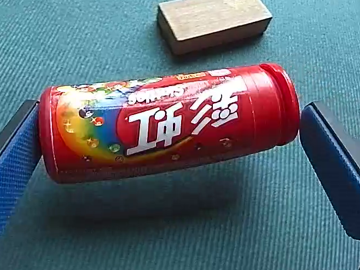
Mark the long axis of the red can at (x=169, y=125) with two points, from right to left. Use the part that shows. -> (x=296, y=96) and (x=40, y=143)
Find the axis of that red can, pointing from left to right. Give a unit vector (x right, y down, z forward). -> x=0.96, y=-0.19, z=0.21
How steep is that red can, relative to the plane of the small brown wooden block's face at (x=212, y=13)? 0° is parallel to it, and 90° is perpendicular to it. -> 2°.
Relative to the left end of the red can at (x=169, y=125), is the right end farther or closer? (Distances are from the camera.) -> Farther.
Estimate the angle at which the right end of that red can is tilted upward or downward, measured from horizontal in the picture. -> Upward by 10°.
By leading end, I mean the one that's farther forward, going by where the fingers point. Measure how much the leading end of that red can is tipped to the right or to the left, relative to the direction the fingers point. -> To the right by 75°.
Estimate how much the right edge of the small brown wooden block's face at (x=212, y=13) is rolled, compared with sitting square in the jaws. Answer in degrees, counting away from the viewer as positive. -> 7
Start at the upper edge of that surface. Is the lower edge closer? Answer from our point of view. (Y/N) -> Y
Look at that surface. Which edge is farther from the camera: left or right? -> The right edge.
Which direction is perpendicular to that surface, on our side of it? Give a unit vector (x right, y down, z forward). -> x=0.16, y=-0.37, z=-0.91
